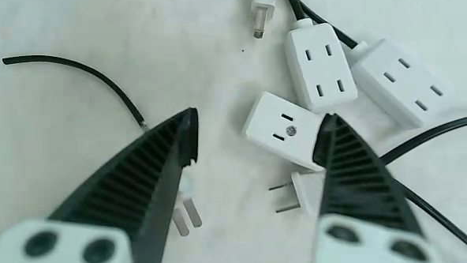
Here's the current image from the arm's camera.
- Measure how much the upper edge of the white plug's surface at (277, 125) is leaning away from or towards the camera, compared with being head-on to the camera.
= 6 degrees away.
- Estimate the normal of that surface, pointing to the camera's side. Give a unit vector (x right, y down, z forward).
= x=0.04, y=-0.08, z=-1.00
